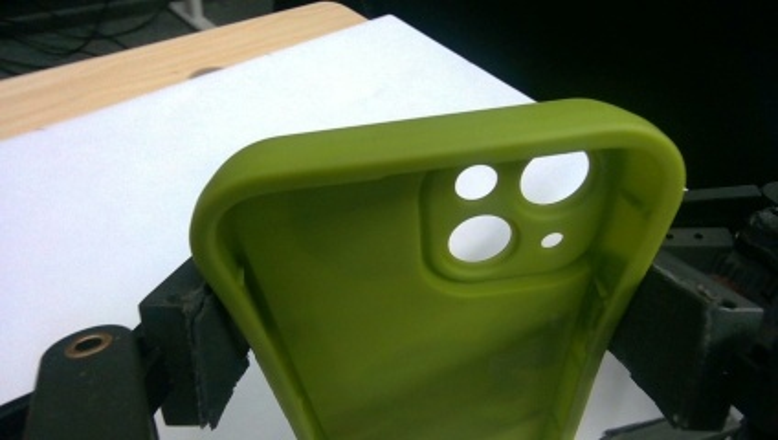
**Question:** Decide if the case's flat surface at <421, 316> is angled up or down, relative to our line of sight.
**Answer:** Down.

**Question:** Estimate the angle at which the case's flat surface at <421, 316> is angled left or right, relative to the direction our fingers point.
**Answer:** 6° right.

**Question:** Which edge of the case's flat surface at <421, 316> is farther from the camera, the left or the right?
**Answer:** Right.

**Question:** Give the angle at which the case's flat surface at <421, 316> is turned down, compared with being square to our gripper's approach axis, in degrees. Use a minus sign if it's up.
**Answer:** 14

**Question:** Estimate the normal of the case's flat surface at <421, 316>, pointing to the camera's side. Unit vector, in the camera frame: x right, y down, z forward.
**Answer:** [0.11, 0.52, -0.85]

